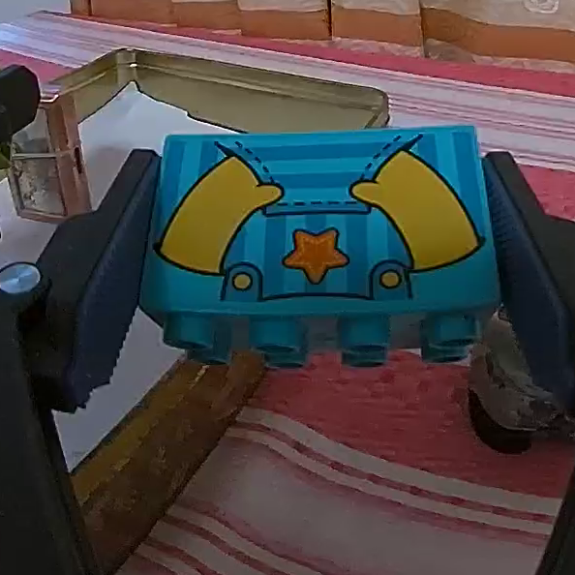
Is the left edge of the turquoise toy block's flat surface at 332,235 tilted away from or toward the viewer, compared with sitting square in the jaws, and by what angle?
away by 4°
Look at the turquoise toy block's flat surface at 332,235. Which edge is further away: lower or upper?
upper
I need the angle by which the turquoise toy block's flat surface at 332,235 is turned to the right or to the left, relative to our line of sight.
left by 3°
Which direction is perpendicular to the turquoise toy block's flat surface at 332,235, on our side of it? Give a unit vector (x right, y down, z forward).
(-0.12, -0.30, -0.95)
